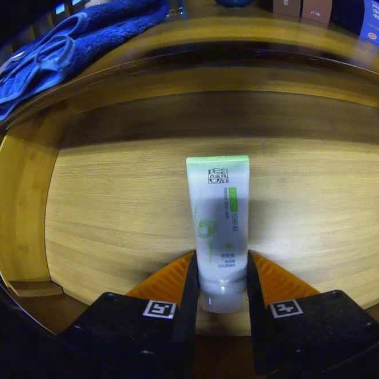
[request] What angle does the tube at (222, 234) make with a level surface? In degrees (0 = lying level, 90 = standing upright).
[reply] 16 deg
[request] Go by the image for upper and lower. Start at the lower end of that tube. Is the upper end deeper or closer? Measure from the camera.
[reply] closer
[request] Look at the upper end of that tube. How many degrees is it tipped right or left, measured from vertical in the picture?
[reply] 2 deg right
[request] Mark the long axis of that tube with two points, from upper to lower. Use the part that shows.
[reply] (224, 155) and (220, 312)
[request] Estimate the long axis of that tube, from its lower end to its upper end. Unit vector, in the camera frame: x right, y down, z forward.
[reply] [0.01, -1.00, -0.10]
